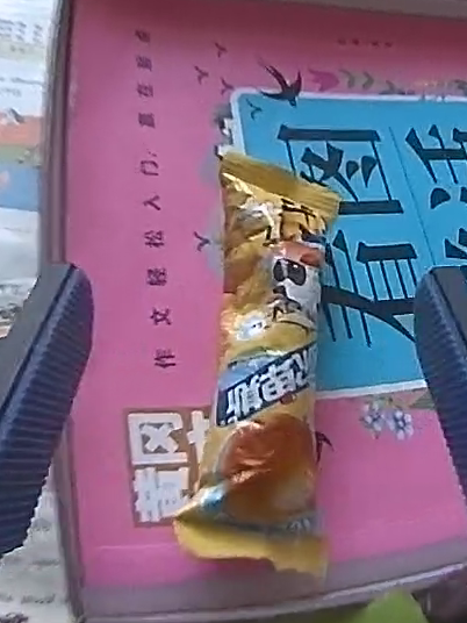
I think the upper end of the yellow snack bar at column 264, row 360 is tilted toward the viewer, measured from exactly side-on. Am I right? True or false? false
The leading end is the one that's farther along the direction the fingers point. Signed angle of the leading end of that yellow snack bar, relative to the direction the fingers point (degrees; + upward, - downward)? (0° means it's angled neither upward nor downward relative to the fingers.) 30
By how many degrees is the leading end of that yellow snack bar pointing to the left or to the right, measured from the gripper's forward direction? to the right by 5 degrees
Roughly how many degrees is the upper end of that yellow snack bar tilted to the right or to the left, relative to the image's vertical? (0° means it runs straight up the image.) to the right by 5 degrees
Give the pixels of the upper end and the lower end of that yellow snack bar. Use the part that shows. column 280, row 149 and column 246, row 567
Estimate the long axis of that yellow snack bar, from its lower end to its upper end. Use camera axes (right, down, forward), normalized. x=0.10, y=-0.88, z=0.46
